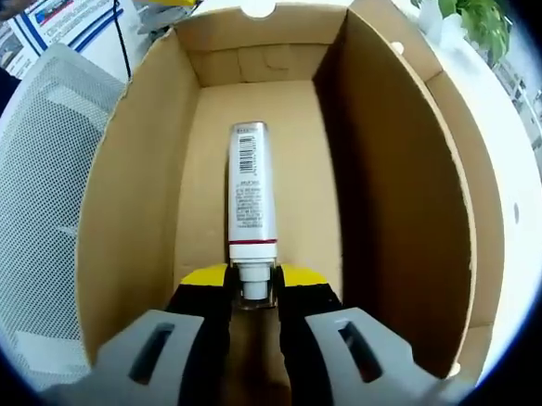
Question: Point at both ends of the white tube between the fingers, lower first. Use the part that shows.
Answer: 253,308 and 249,121

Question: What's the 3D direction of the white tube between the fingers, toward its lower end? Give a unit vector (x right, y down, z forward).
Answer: (0.05, 0.98, -0.20)

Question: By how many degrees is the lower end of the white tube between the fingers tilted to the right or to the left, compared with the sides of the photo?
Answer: 1 deg right

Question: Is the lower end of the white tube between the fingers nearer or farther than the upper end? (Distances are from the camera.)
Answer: nearer

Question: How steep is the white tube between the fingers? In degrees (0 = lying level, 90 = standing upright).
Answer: 4 deg

